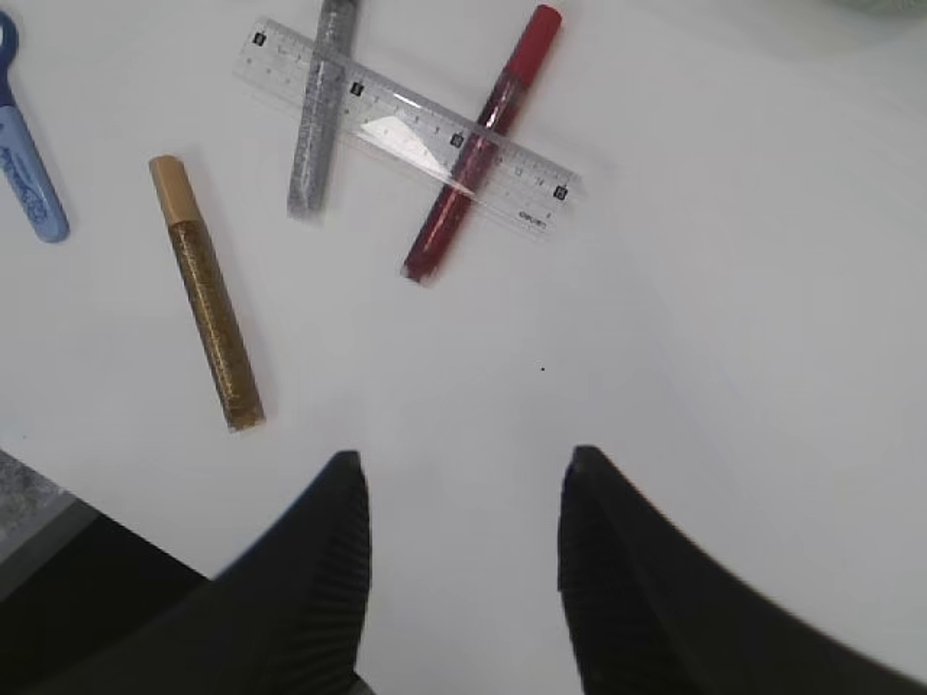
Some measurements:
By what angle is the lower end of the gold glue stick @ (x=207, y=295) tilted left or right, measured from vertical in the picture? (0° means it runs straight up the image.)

Right by 17°

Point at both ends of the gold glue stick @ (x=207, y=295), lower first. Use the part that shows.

(x=248, y=427) and (x=164, y=156)

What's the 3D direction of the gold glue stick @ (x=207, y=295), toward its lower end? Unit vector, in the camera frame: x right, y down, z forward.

x=0.31, y=0.95, z=-0.03

